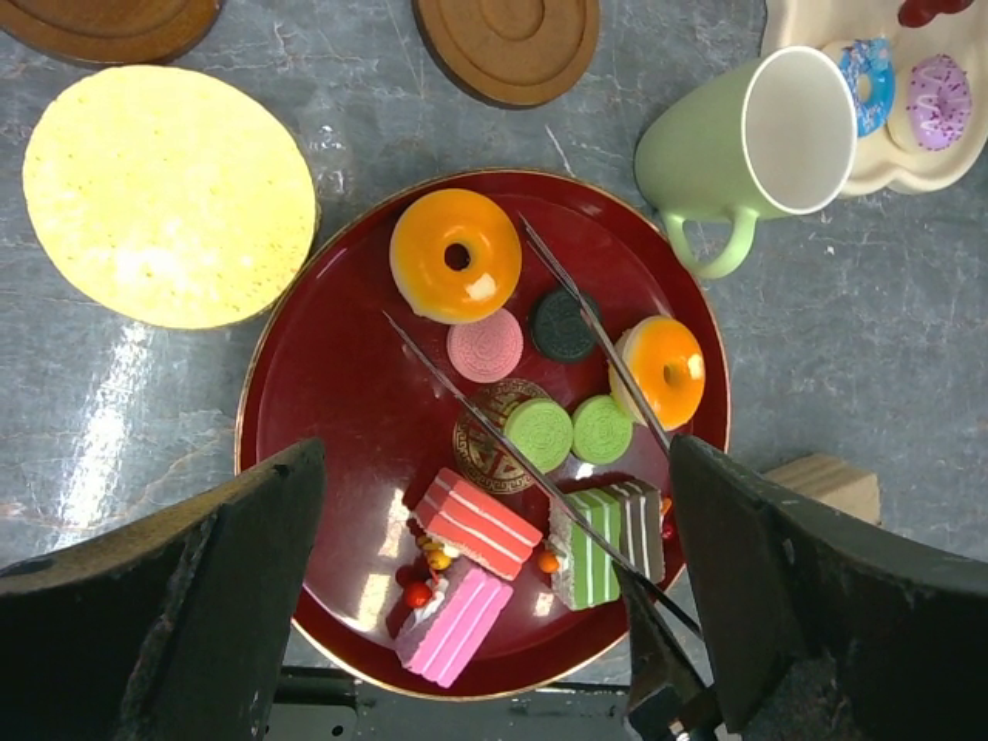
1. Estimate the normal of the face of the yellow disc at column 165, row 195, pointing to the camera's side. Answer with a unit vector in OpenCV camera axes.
(0.40, 0.12, -0.91)
